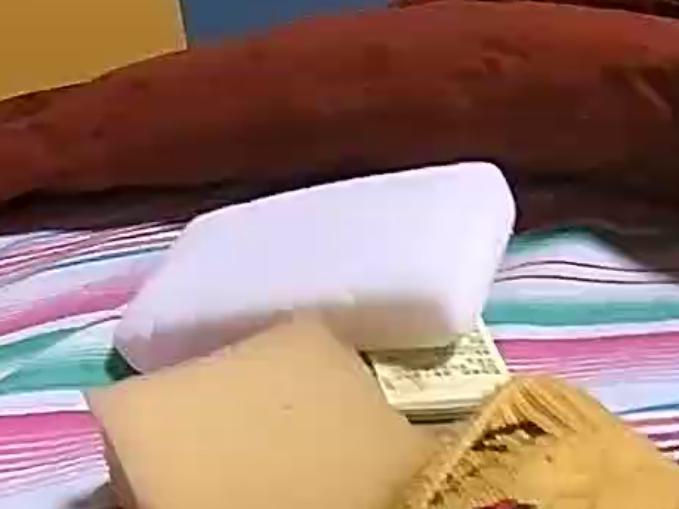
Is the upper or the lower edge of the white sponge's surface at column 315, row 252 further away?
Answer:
Upper
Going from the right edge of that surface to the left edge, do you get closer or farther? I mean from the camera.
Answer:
Farther
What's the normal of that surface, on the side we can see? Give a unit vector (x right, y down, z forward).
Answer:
(-0.39, -0.77, -0.51)
